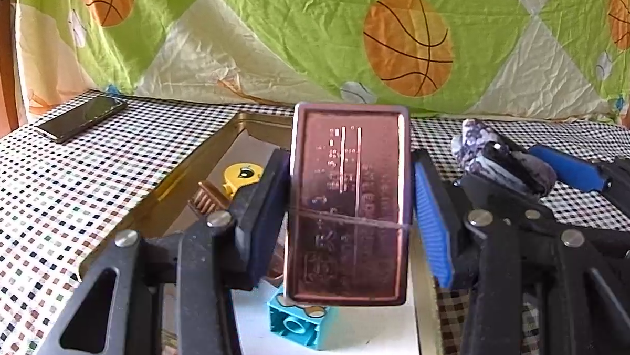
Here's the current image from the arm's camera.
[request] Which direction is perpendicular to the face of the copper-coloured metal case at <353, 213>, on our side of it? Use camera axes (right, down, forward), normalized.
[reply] [-0.08, -0.19, -0.98]
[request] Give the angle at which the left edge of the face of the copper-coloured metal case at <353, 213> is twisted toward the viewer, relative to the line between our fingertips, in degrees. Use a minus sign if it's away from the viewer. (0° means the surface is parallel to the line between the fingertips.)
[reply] 0
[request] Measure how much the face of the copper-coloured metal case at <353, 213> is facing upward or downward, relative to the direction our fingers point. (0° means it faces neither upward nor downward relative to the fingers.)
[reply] upward by 44 degrees
